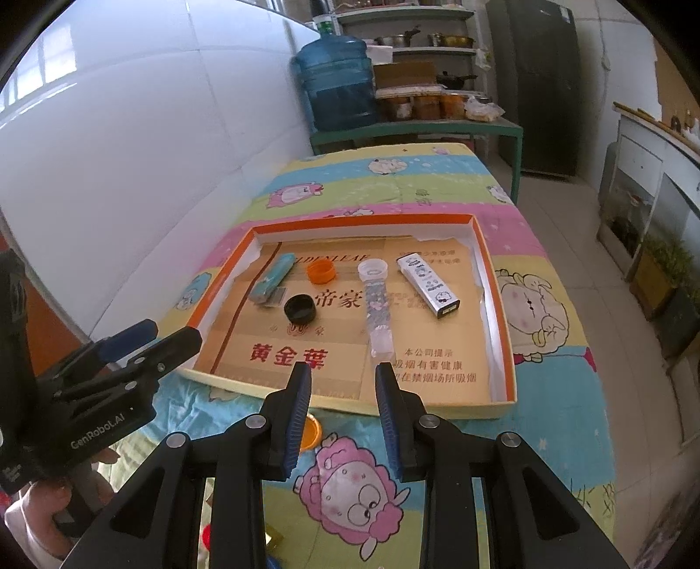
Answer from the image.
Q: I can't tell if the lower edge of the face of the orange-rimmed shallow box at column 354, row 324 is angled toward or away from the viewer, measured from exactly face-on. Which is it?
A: Toward.
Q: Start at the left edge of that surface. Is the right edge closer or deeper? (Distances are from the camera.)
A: Closer.
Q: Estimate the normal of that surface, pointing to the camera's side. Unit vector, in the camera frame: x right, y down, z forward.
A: x=-0.17, y=-0.70, z=-0.69
